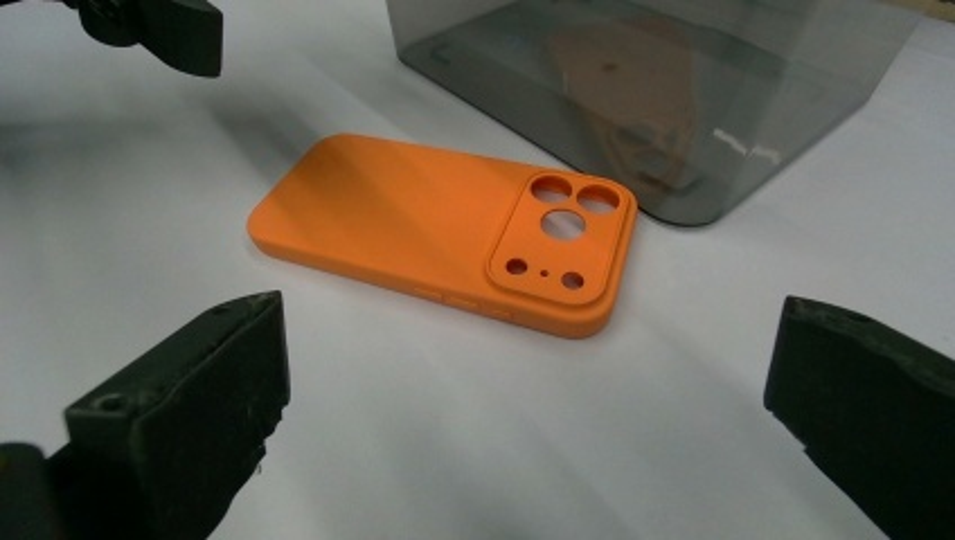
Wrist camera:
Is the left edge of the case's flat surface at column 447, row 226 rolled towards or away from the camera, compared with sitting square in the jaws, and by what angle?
5 deg away
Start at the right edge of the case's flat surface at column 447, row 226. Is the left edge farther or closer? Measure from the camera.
farther
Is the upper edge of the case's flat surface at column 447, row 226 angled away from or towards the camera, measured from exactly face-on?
away
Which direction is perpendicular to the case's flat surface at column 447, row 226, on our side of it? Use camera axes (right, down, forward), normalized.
x=-0.09, y=-0.64, z=-0.76
